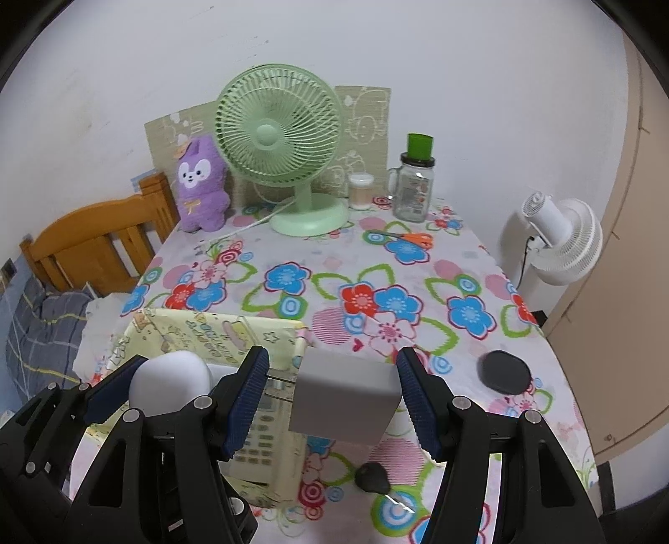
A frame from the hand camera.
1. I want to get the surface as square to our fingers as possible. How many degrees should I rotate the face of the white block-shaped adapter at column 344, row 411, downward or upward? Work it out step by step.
Normal (right, down, forward): [-0.10, 0.28, -0.96]
Fingers: [-0.01, -0.20, 0.98]
Result: Turn it up by 5 degrees.
